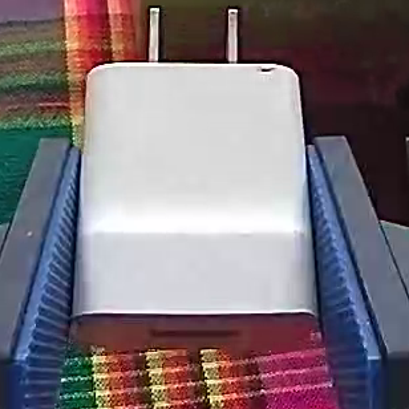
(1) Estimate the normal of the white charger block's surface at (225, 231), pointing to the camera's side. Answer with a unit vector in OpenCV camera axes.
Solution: x=-0.01, y=-0.34, z=-0.94
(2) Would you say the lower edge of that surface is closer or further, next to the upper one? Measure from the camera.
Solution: Closer.
